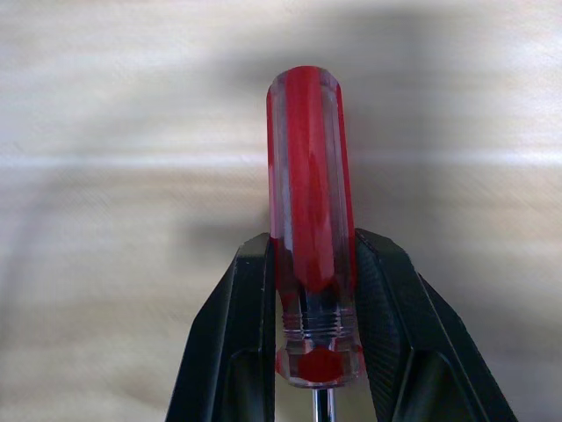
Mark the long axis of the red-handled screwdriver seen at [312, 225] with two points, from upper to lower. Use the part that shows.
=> [299, 66] and [324, 389]
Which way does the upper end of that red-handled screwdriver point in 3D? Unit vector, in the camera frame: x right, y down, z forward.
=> x=-0.06, y=-0.99, z=0.16
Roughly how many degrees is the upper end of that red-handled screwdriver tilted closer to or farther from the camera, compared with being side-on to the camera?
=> Farther from the camera by 8 degrees
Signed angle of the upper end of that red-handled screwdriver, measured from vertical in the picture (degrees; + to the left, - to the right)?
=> 5
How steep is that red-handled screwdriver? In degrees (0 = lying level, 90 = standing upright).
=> 6 degrees
